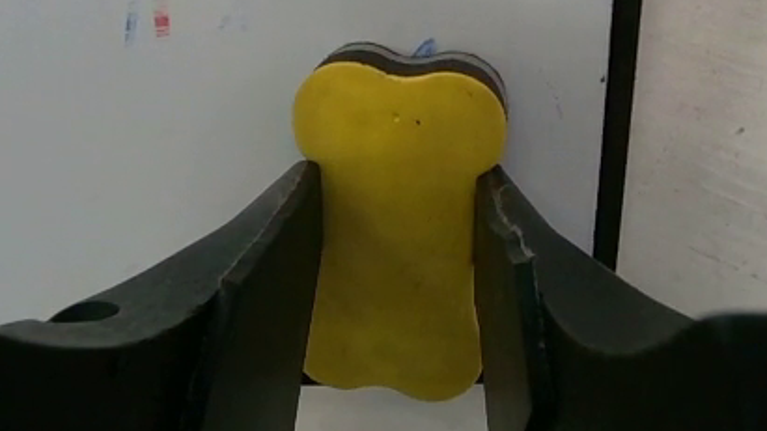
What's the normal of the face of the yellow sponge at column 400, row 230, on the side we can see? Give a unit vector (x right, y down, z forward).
[-0.15, 0.42, -0.90]
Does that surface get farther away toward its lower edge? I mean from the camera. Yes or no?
Yes.
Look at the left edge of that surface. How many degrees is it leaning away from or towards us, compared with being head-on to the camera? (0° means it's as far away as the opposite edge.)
Away by 8°.
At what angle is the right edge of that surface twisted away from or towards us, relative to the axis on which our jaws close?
Towards by 5°.
